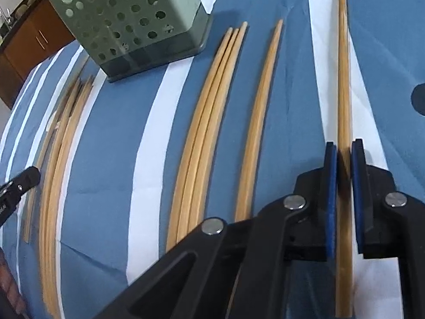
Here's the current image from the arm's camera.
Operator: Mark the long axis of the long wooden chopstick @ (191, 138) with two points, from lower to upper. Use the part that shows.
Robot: (169, 251) and (230, 27)
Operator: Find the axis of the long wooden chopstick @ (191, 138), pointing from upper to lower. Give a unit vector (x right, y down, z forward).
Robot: [-0.22, 0.91, -0.36]
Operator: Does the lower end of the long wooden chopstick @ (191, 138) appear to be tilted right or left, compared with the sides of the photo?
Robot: left
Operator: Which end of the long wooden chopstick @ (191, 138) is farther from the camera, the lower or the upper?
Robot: the upper end
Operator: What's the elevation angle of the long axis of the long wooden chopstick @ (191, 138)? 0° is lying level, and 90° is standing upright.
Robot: 0°
